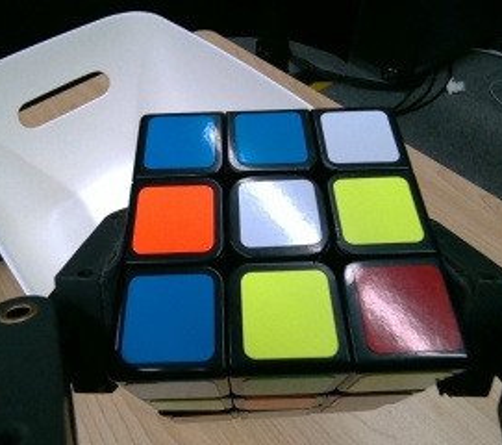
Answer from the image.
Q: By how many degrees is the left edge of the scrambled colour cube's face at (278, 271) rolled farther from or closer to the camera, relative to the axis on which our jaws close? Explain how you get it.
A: Normal (right, down, forward): (0.03, -0.52, -0.85)
Line between the fingertips: (1.00, 0.01, 0.05)
Result: Farther from the camera by 1°
